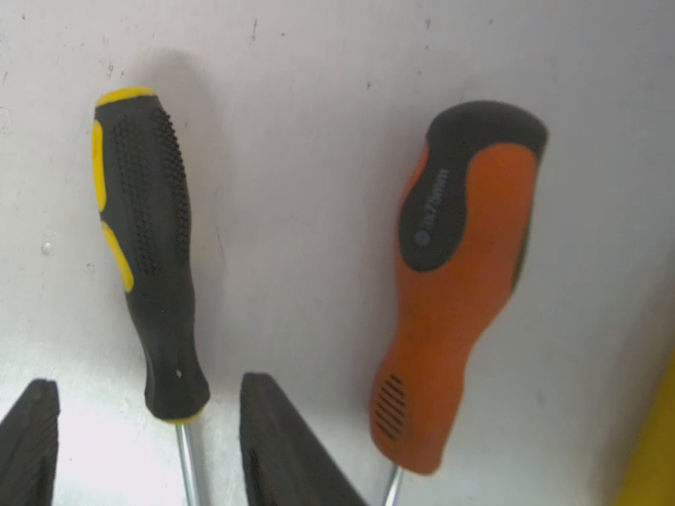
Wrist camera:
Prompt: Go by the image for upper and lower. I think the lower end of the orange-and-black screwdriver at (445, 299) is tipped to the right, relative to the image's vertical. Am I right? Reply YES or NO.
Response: NO

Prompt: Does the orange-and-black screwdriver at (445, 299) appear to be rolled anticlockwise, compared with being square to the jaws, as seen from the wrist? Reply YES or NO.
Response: NO

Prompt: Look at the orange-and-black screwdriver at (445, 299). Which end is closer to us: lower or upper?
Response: The upper end

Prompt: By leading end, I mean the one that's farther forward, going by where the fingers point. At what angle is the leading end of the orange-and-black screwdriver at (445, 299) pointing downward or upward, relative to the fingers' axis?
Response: Upward by 72 deg

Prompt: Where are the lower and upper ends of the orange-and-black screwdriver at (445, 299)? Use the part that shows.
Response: (385, 503) and (503, 102)

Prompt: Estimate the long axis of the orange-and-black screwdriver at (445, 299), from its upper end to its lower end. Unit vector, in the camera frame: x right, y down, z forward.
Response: [-0.26, 0.94, 0.23]

